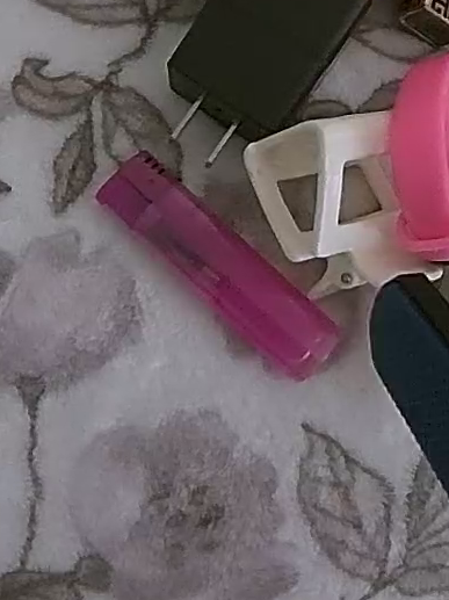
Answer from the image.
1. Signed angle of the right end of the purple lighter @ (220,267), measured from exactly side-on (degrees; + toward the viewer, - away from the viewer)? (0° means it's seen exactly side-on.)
-1
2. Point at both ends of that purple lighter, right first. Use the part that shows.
(321,366) and (119,166)
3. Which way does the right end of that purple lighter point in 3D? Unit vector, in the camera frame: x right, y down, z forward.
x=0.71, y=0.70, z=0.06
